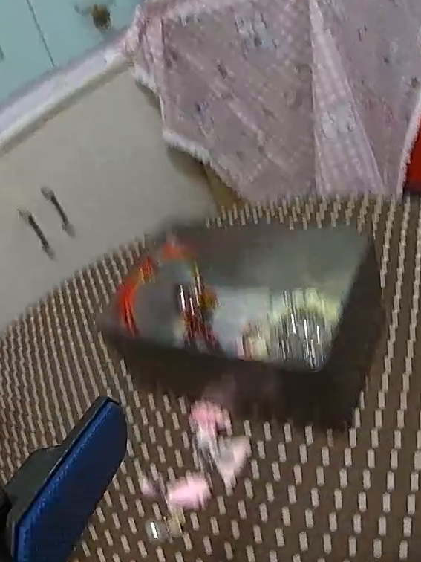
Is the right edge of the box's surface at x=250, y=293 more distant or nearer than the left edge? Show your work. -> Normal (right, down, forward): (-0.36, -0.72, -0.60)
Result: Nearer
